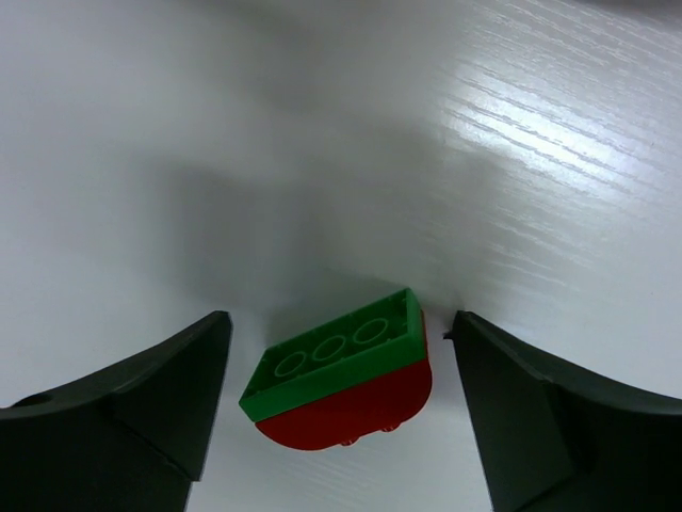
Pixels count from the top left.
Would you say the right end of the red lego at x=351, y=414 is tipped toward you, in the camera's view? Yes.
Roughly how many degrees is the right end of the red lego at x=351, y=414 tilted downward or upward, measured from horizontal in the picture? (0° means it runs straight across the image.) Up by 18 degrees.
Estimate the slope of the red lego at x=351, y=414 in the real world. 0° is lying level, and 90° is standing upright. 0 degrees.
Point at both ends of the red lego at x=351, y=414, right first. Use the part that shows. x=438, y=385 and x=259, y=444
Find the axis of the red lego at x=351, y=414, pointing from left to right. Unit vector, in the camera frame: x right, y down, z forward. x=0.88, y=-0.39, z=-0.28
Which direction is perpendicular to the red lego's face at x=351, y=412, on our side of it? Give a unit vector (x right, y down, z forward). x=-0.12, y=0.38, z=-0.92
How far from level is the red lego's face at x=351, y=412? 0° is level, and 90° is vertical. 1 degree.
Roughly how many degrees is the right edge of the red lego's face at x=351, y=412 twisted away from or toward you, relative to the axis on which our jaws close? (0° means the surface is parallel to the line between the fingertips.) Toward by 7 degrees.
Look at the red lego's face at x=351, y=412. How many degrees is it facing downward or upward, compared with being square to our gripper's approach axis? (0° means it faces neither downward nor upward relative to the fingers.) Up by 26 degrees.
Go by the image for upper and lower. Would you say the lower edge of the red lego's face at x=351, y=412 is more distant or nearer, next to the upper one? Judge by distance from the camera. More distant.
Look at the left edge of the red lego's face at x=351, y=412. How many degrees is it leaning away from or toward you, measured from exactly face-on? Away by 8 degrees.
